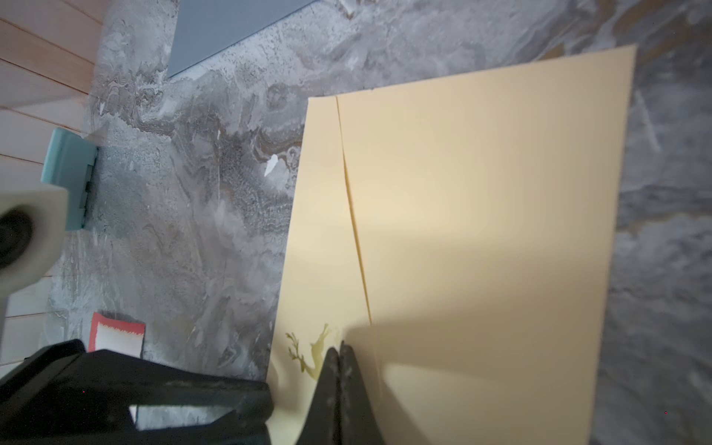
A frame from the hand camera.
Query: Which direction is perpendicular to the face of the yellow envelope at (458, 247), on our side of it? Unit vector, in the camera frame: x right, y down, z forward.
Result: (-0.48, -0.12, -0.87)
